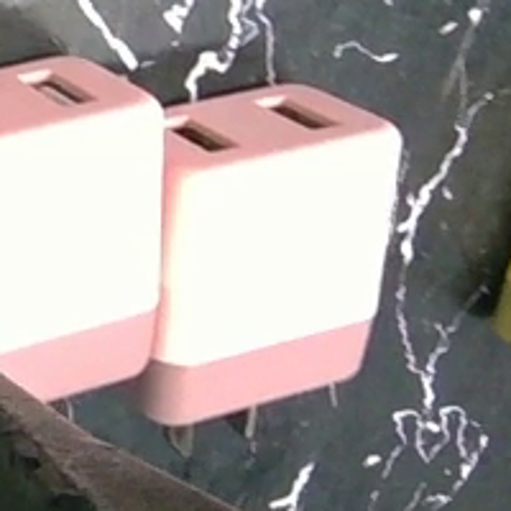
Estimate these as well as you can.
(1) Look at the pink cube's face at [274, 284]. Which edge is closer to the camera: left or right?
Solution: The left edge
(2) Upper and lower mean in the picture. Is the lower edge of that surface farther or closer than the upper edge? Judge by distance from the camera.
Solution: Farther
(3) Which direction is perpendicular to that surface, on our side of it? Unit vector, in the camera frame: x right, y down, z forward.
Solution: (0.61, 0.40, -0.68)
